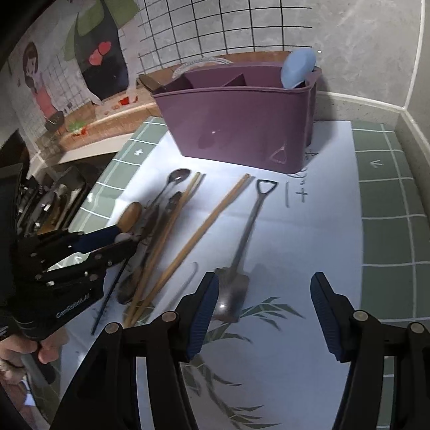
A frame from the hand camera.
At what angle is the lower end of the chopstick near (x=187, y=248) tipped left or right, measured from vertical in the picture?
Left by 38°
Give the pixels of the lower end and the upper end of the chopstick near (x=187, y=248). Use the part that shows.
(x=130, y=325) and (x=250, y=175)
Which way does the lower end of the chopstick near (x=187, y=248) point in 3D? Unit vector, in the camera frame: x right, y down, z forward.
(-0.62, 0.72, -0.30)
